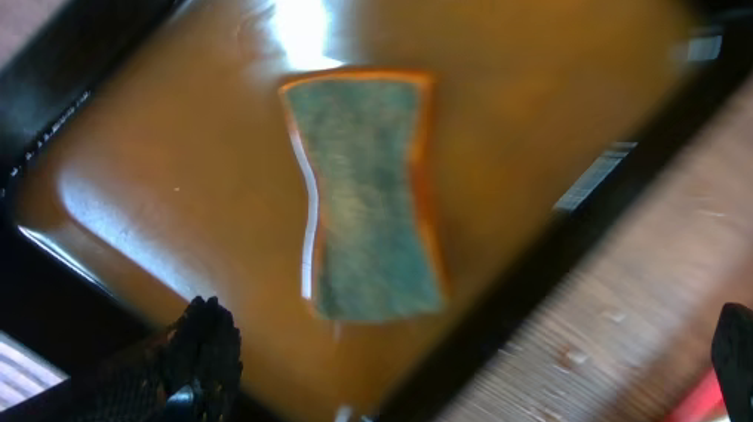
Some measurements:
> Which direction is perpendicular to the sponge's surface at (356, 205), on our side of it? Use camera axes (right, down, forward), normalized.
x=-0.09, y=0.23, z=-0.97
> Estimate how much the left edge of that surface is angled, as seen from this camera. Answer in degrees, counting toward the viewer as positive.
-7
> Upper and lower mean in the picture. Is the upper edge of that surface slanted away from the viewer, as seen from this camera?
no
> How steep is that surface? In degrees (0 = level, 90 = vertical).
3°
